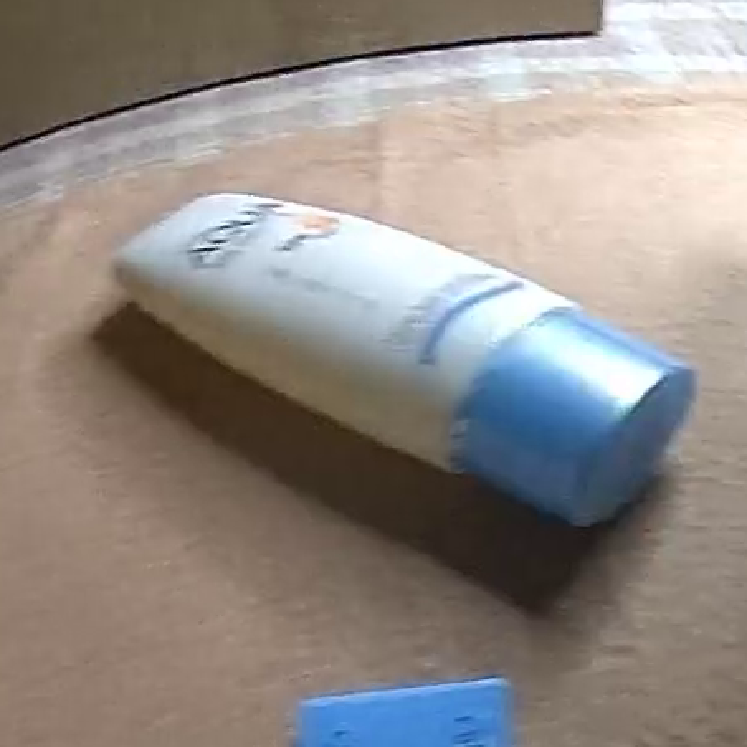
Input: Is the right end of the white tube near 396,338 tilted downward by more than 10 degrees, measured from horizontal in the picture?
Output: yep
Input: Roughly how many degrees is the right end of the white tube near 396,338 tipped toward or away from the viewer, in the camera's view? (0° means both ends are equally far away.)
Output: toward by 36 degrees
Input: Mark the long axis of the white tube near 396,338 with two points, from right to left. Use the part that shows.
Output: 665,455 and 126,237
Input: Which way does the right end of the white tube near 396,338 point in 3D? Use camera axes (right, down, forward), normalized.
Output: (0.76, 0.35, -0.55)
